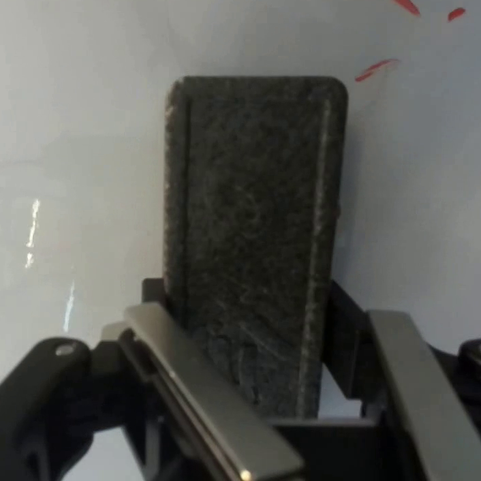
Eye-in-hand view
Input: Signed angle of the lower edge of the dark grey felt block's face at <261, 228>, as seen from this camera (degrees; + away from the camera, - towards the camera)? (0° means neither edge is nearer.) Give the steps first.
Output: Normal (right, down, forward): (0.14, 0.21, -0.97)
Result: 11
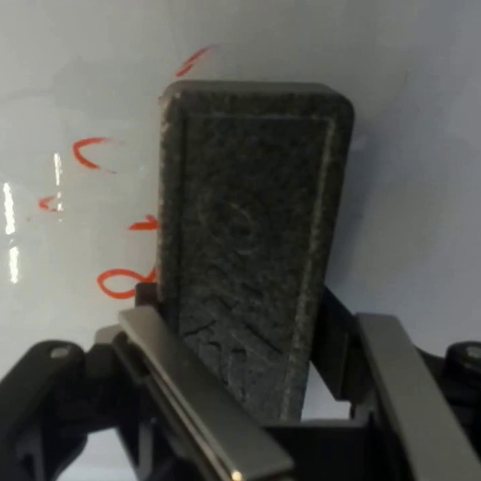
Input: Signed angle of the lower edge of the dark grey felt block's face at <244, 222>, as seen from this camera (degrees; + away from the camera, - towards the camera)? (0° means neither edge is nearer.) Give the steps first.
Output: Normal (right, down, forward): (0.15, 0.31, -0.94)
Result: 16
